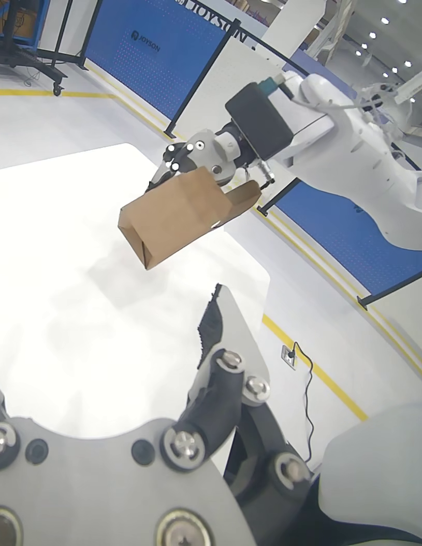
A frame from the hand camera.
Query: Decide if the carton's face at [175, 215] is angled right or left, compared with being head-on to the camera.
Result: right
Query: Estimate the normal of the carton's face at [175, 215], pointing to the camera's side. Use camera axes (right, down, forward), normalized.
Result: (0.39, -0.05, -0.92)
